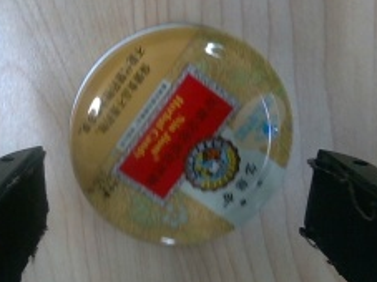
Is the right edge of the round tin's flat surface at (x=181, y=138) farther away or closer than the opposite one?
Farther away
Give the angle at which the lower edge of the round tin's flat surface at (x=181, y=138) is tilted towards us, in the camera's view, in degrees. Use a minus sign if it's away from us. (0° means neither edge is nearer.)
-15
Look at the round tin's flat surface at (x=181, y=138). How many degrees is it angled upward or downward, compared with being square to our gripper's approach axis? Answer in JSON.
{"direction": "up", "degrees": 1}
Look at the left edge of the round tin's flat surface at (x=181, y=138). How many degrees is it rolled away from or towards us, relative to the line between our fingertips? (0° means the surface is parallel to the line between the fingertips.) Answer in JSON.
{"direction": "towards", "degrees": 5}
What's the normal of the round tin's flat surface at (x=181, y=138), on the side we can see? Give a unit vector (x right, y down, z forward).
x=0.21, y=0.25, z=-0.94
